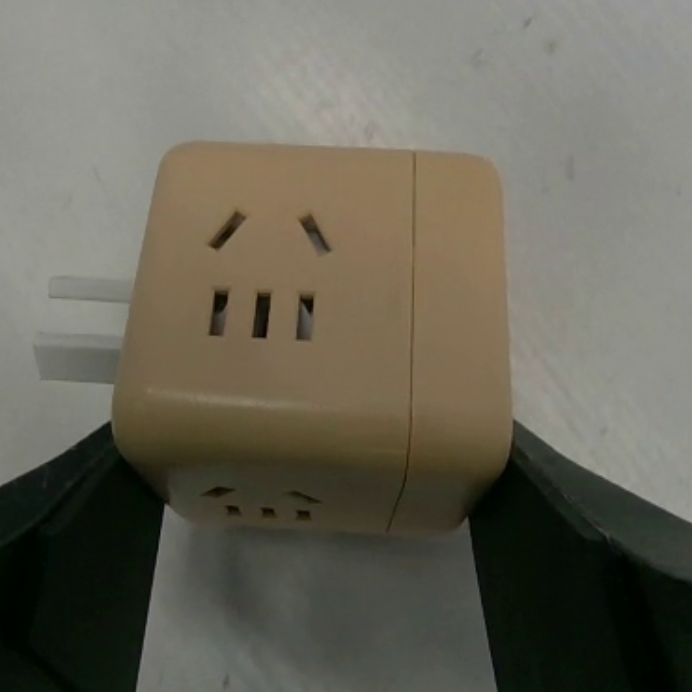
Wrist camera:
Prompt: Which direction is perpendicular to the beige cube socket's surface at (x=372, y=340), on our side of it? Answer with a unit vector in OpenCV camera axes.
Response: [0.04, -0.35, -0.94]

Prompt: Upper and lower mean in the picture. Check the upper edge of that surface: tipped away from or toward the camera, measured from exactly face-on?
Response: away from the camera

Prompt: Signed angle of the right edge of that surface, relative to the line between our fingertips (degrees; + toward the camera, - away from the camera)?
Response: -1

